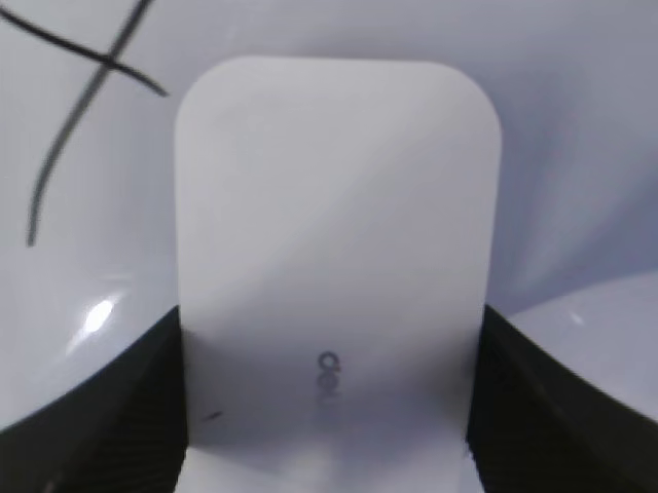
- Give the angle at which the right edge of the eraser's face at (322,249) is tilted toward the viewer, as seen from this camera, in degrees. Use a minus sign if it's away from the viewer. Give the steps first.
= Normal (right, down, forward): [0.01, 0.23, -0.97]
Result: 0
